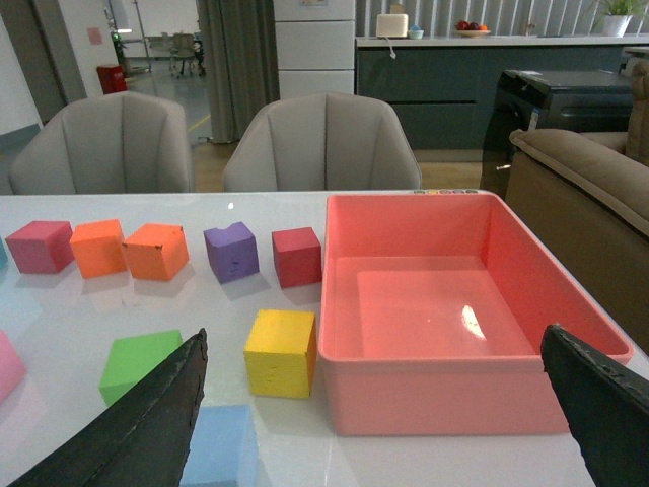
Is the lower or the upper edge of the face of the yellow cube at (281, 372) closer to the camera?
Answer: Upper
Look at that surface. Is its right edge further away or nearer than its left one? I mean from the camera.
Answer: Nearer
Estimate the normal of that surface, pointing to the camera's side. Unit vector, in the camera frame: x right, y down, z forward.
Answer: x=-0.12, y=0.50, z=-0.86
